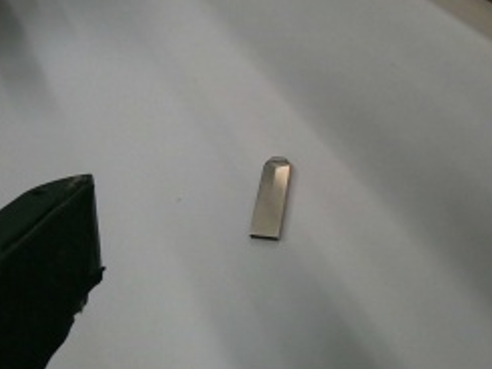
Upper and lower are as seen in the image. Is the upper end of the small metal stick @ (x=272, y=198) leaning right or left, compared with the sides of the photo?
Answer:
Right
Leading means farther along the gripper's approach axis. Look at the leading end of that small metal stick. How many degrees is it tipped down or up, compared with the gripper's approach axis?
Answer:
Up by 39°
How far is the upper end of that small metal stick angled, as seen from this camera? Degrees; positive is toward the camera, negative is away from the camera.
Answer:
-28
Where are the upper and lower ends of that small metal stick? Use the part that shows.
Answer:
(x=279, y=156) and (x=264, y=240)
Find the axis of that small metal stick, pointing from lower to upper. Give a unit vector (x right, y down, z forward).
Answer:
x=0.19, y=-0.85, z=0.48
